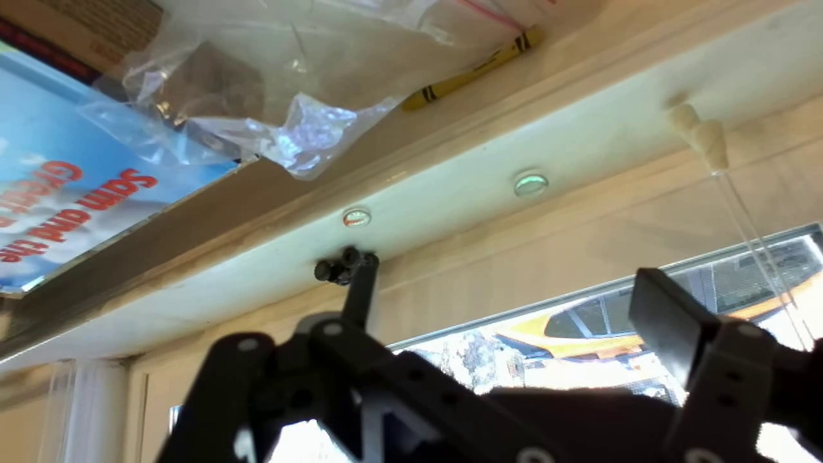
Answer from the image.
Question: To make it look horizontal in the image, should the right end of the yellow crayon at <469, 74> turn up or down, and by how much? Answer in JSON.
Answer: {"turn": "down", "degrees": 27}

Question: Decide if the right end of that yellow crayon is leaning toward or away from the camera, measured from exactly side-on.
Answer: toward

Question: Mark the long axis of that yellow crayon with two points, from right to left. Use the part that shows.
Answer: <543, 36> and <401, 110>

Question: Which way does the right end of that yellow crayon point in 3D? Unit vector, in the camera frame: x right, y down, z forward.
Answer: x=0.84, y=-0.33, z=-0.43

